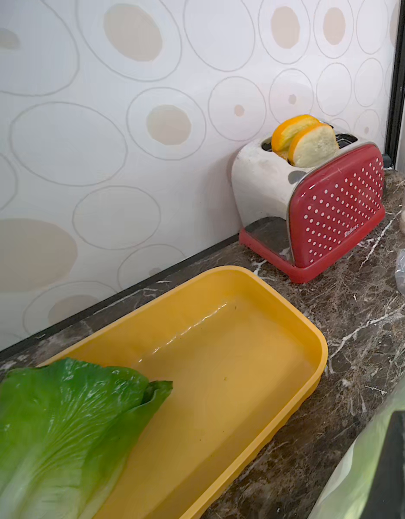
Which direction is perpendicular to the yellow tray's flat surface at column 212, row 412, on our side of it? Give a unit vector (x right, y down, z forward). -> x=-0.28, y=-0.68, z=-0.68
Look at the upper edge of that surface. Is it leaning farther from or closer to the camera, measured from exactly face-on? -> Farther
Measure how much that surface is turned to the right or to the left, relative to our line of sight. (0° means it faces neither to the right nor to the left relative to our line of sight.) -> 19 degrees left
